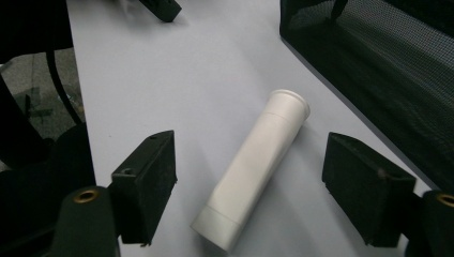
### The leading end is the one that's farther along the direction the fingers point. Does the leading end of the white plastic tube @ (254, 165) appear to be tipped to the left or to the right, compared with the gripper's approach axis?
To the right

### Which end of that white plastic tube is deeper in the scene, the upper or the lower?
The upper end

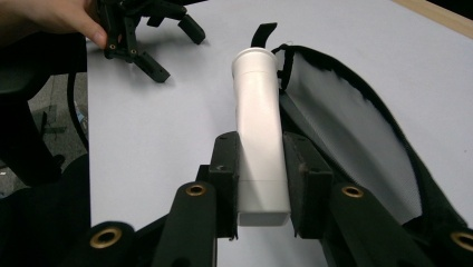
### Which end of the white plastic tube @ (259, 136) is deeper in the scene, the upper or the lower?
The upper end

